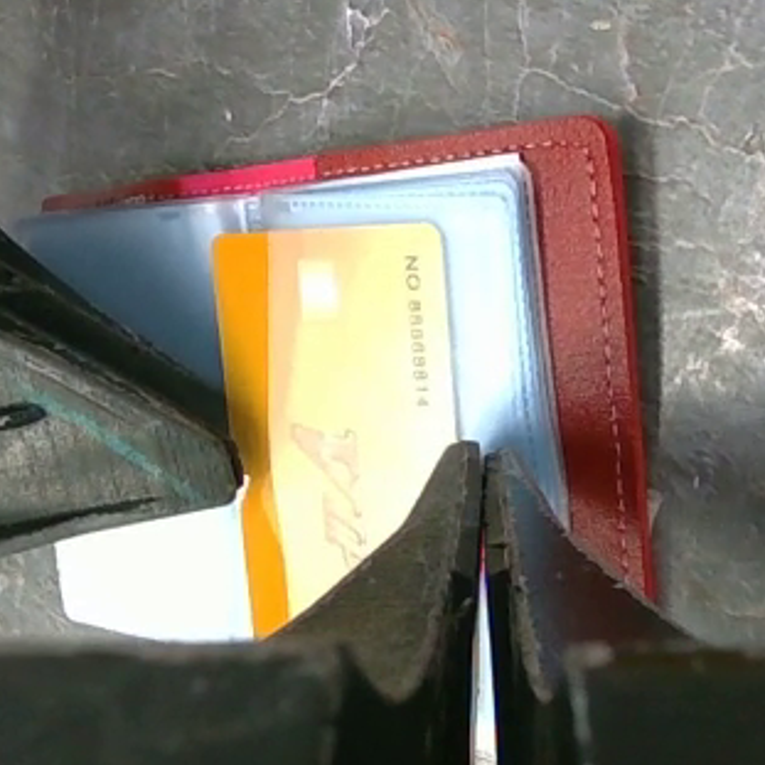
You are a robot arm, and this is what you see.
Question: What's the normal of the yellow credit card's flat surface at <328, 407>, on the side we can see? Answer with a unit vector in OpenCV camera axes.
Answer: [-0.67, 0.14, -0.73]

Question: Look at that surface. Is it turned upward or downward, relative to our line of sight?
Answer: down

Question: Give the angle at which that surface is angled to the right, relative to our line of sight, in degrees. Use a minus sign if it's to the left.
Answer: -46

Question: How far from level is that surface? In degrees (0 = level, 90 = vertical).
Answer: 2 degrees

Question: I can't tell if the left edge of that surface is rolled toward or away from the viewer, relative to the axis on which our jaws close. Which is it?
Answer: away

